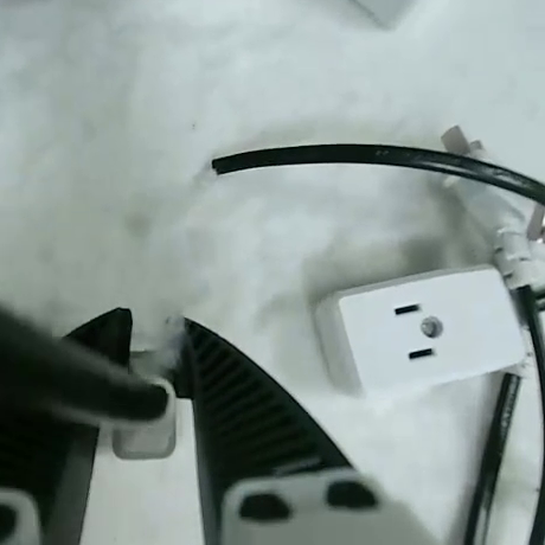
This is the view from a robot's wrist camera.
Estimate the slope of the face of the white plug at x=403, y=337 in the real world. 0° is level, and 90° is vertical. 4°
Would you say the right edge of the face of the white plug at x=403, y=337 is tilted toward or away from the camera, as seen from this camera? away from the camera
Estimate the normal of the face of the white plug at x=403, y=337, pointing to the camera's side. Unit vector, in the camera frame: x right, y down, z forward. [0.22, -0.19, -0.96]
